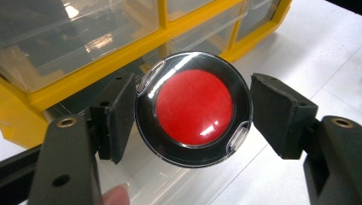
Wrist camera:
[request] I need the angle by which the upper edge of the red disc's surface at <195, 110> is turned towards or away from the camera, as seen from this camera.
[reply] 6° away from the camera
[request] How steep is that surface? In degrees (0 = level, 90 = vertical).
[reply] 24°
